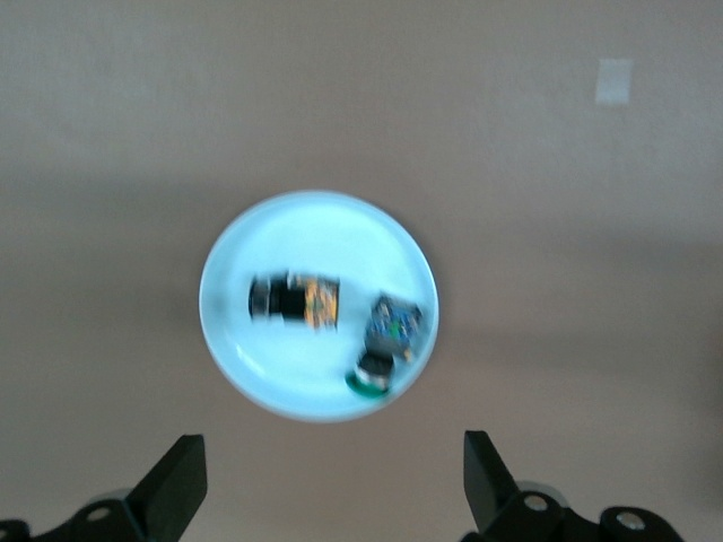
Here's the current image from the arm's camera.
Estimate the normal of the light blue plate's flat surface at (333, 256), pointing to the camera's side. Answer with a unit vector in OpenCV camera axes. (-0.02, 0.25, -0.97)
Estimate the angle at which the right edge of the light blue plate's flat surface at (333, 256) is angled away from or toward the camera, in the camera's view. 5 deg toward.
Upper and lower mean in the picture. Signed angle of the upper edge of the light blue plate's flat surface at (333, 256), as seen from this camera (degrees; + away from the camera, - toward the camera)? -13
